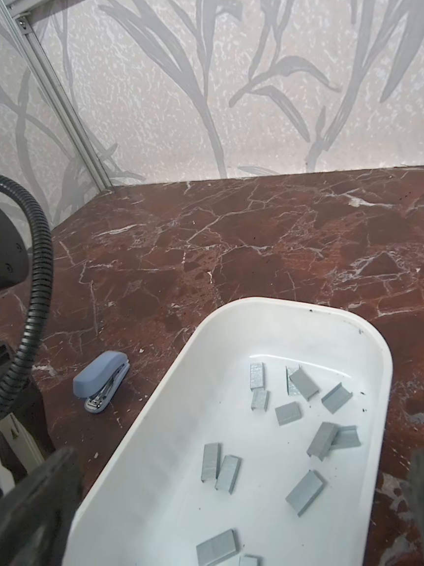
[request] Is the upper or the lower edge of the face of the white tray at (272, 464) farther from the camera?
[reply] upper
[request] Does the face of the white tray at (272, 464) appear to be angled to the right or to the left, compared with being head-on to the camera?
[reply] left
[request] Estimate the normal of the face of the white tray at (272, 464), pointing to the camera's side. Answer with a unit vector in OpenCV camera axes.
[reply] [-0.34, -0.74, -0.58]
